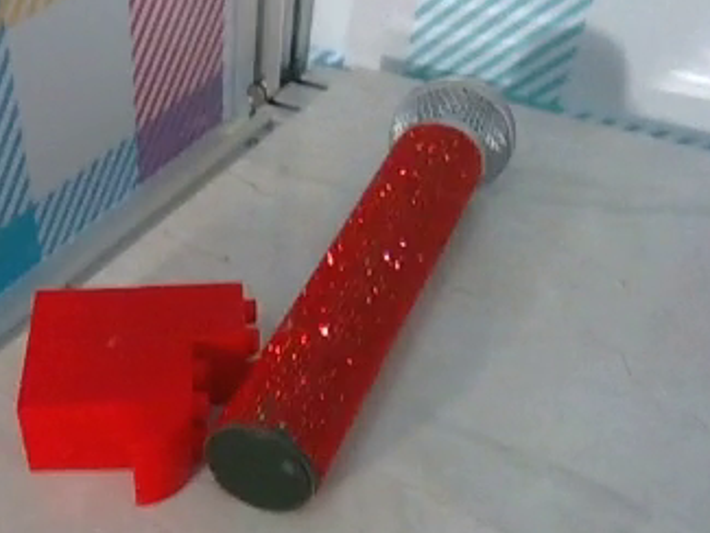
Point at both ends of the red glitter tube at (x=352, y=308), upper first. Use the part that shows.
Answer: (x=476, y=84) and (x=245, y=502)
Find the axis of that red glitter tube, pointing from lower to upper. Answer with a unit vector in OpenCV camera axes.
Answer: (0.31, -0.56, 0.77)
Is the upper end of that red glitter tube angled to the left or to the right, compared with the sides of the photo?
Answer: right
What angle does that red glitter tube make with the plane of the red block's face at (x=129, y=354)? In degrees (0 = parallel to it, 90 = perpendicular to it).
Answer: 1°
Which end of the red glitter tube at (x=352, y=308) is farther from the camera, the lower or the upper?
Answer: upper
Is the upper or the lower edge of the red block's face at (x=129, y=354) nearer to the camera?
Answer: lower
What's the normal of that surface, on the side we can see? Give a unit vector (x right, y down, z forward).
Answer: (0.12, -0.78, -0.61)
